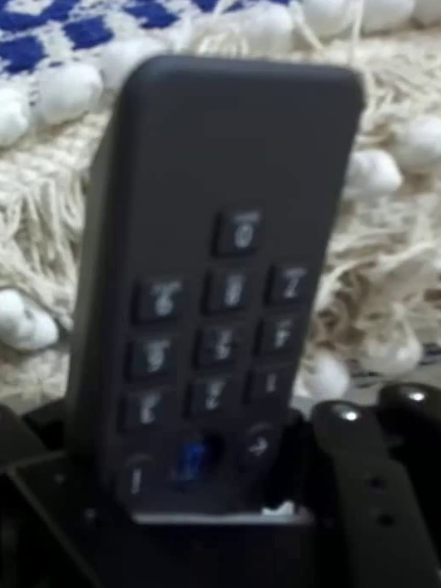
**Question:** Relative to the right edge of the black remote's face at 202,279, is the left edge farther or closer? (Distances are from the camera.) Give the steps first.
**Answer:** Normal (right, down, forward): (0.50, 0.35, -0.79)
Result: Closer.

